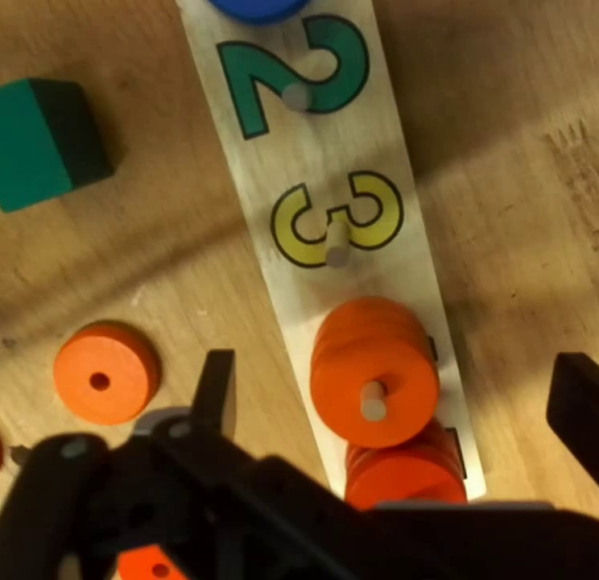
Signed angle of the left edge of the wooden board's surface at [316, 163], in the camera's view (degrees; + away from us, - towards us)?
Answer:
1
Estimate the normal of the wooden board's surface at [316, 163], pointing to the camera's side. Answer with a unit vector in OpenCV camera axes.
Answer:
(-0.05, 0.32, -0.95)
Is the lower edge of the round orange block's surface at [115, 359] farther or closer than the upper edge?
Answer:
farther
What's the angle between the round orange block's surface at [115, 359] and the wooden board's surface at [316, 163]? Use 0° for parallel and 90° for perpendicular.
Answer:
2°
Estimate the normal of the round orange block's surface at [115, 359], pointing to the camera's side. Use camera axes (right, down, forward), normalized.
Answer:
(-0.07, 0.29, -0.96)
